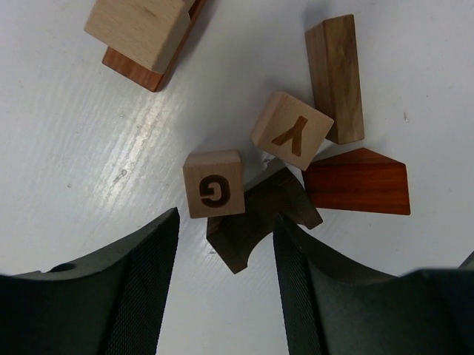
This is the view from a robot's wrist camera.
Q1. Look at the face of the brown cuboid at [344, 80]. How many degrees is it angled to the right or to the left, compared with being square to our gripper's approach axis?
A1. 2 deg right.

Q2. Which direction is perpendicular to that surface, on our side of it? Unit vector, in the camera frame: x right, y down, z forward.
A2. x=0.02, y=0.30, z=-0.95

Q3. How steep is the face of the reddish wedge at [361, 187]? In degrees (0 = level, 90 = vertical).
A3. 44 deg.

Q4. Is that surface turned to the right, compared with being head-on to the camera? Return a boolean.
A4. False

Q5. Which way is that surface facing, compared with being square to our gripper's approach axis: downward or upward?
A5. Up.

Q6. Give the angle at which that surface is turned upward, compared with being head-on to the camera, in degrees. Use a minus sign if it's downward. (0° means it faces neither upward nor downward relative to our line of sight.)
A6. -26

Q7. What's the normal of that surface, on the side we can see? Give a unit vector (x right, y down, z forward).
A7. x=-0.63, y=0.40, z=-0.67

